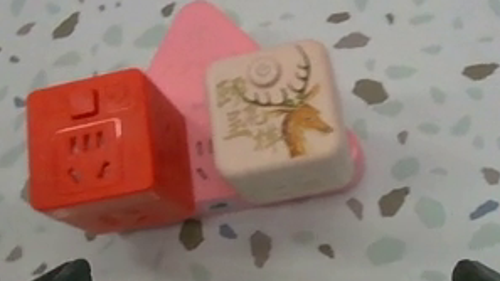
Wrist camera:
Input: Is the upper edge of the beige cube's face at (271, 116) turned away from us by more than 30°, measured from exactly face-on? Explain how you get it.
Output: Normal (right, down, forward): (-0.22, -0.29, -0.93)
Result: Nope.
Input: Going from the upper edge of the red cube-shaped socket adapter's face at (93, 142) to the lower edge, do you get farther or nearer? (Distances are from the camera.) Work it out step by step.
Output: Normal (right, down, forward): (-0.23, -0.32, -0.92)
Result: Nearer.
